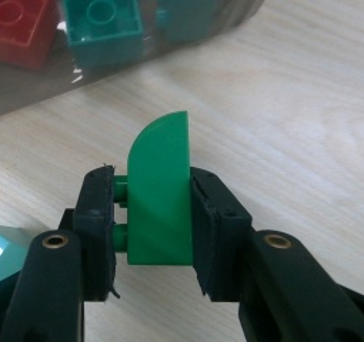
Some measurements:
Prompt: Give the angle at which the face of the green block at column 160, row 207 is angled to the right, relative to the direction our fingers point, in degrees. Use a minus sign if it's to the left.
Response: -3

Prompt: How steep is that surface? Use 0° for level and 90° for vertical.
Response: 6°

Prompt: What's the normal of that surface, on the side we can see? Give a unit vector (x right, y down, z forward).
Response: [0.15, -0.14, -0.98]

